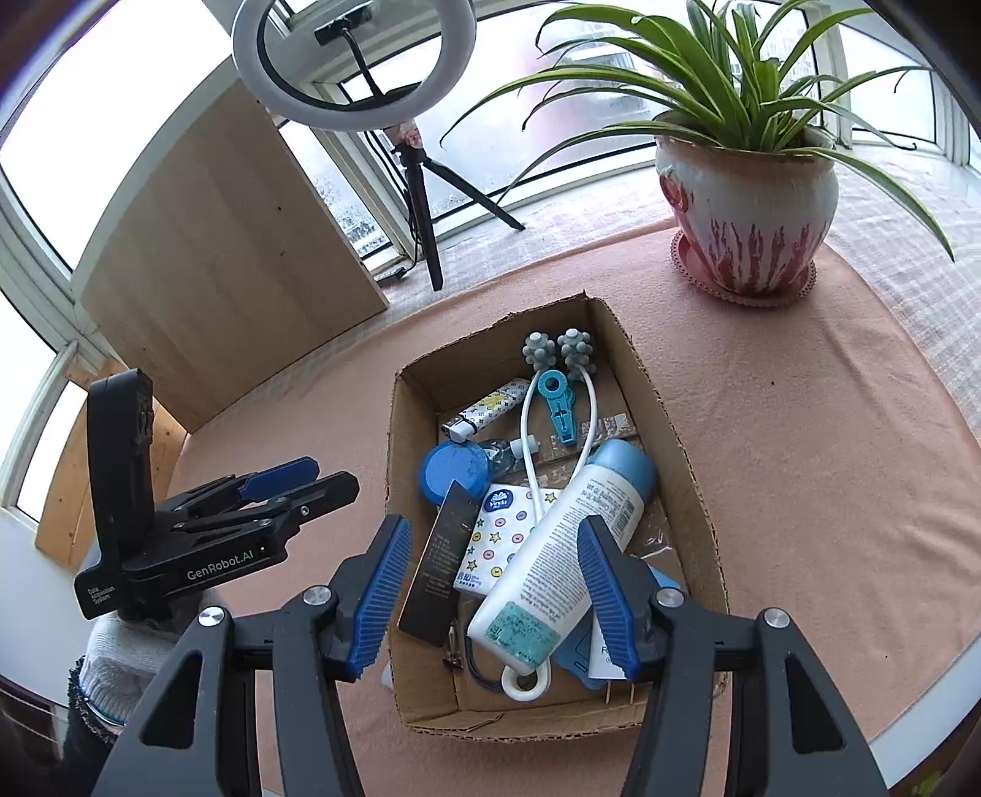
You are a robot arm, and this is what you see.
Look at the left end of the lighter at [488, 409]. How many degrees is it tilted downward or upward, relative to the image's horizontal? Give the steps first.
Ends: left [448, 437]; right [529, 381]
Result: Down by 34 degrees.
